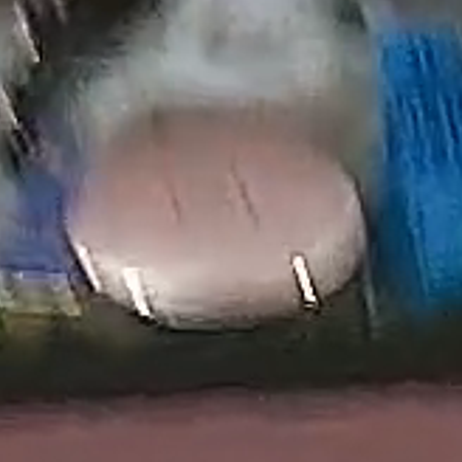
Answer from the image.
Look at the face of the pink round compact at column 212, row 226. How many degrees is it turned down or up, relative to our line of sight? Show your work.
Normal (right, down, forward): (-0.02, -0.79, -0.61)
Result: up by 52 degrees

